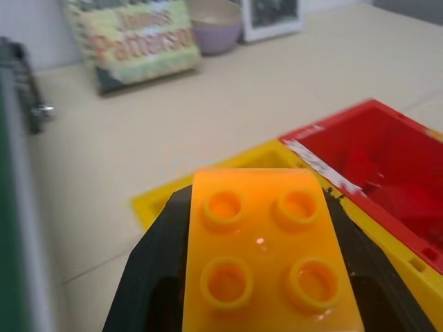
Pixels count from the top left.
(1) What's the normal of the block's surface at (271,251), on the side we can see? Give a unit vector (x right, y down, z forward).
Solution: x=0.01, y=-0.54, z=-0.84
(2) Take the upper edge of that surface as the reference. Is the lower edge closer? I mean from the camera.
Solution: Yes.
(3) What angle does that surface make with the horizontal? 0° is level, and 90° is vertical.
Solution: 12°.
